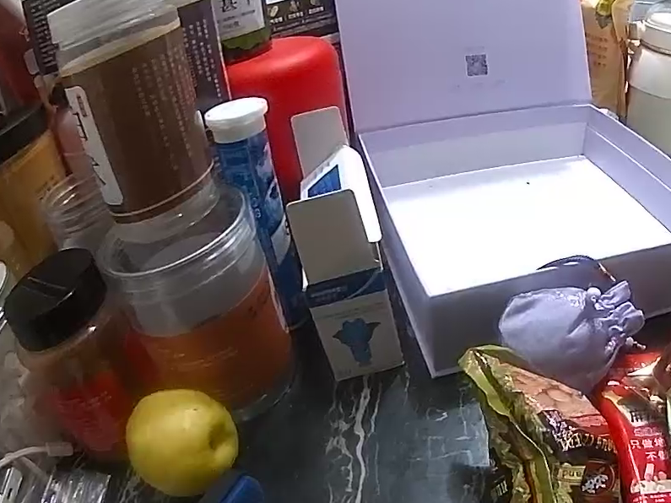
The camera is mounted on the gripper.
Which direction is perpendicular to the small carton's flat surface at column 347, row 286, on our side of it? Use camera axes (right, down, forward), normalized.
[0.10, 0.56, -0.82]
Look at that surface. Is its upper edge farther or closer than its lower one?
Closer
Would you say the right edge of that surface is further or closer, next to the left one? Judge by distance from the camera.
Further
